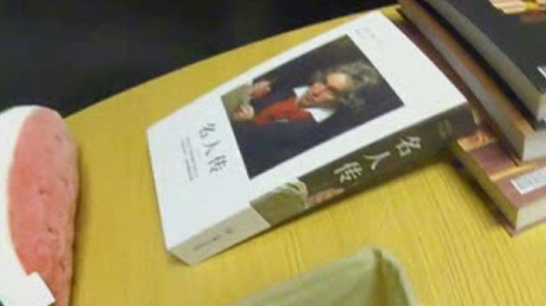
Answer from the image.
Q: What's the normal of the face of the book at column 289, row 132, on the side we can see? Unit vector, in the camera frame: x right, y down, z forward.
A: x=-0.44, y=-0.57, z=-0.69
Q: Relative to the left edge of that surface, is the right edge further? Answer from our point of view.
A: No.
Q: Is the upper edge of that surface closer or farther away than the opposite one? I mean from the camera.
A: Farther away.
